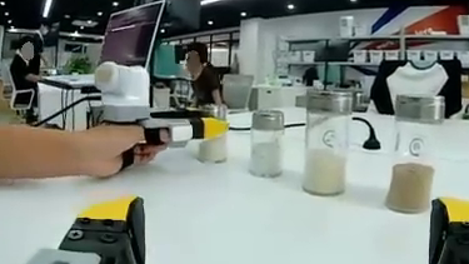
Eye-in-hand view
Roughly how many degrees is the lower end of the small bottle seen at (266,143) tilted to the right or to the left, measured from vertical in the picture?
3° to the left

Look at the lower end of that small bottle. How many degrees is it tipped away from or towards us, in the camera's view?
13° away from us

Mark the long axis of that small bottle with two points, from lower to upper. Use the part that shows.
(265,177) and (268,110)

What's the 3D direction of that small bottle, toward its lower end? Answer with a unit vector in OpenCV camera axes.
(-0.05, 0.98, 0.18)

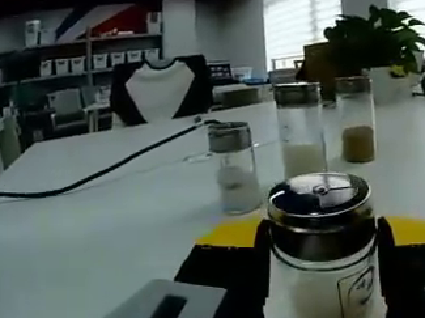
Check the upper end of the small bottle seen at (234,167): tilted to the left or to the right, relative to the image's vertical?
to the left

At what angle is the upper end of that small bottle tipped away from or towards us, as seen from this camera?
16° towards us

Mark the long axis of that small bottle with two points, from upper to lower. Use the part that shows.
(226,121) and (245,213)

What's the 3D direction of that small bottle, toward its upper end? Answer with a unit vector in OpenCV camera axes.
(-0.19, -0.96, -0.22)

